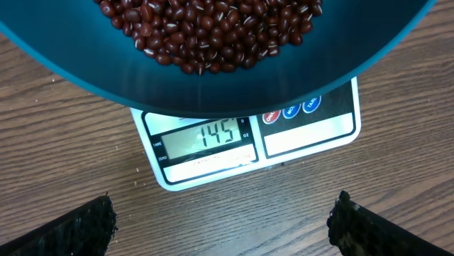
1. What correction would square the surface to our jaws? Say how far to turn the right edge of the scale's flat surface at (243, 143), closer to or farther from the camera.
turn it closer to the camera by 5°
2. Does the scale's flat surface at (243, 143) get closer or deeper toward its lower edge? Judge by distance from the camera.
deeper
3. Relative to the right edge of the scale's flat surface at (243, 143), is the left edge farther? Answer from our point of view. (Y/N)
N
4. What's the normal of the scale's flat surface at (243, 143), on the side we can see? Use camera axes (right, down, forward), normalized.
(0.08, 0.24, -0.97)
